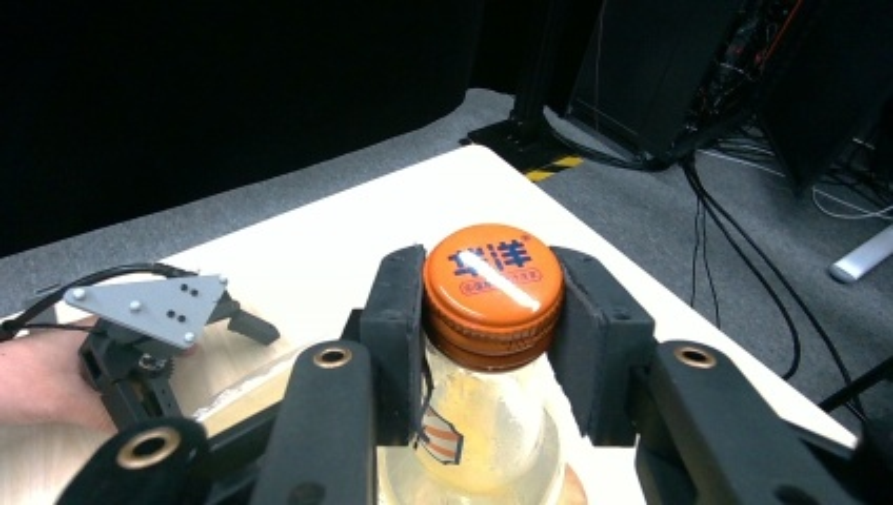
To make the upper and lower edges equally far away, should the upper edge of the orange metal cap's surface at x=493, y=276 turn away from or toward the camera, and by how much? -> Turn it 41° toward the camera
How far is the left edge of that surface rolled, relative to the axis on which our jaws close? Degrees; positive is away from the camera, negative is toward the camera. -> 0
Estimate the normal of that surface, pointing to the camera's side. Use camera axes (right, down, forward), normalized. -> x=0.00, y=-0.69, z=-0.72
